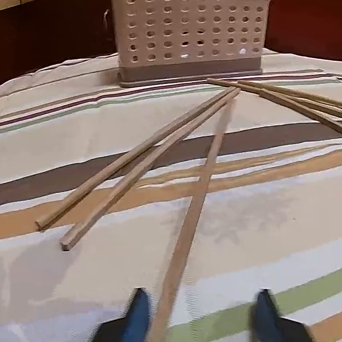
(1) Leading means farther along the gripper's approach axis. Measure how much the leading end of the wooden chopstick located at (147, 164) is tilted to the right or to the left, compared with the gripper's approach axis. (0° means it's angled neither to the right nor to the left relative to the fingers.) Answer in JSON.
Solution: {"direction": "right", "degrees": 30}
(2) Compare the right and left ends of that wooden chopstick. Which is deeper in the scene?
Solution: Right
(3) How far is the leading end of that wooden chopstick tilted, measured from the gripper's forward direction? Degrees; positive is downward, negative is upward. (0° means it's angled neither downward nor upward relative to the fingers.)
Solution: -31
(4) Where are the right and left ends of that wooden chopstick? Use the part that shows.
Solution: (238, 88) and (62, 248)
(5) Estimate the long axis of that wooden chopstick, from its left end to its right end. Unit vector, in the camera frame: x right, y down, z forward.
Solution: (0.52, -0.52, 0.68)
